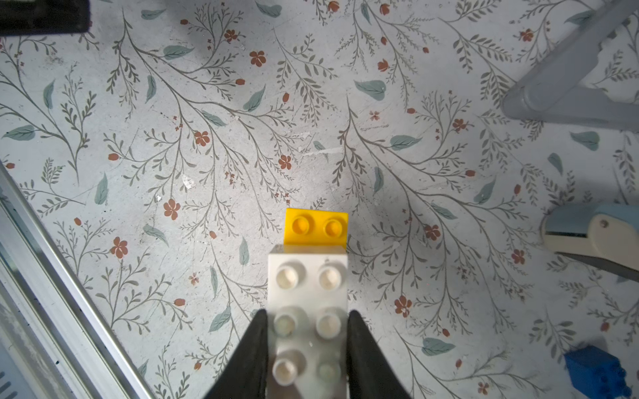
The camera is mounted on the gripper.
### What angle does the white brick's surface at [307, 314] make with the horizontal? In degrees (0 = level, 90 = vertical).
5°

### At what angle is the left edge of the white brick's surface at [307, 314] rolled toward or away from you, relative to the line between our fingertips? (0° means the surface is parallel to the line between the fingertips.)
1° toward me

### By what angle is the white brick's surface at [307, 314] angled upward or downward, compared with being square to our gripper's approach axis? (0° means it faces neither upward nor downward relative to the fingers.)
33° upward

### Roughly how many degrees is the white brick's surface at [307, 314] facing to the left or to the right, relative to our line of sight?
0°

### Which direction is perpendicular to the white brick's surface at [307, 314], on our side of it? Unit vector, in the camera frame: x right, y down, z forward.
[0.05, -0.09, -0.99]

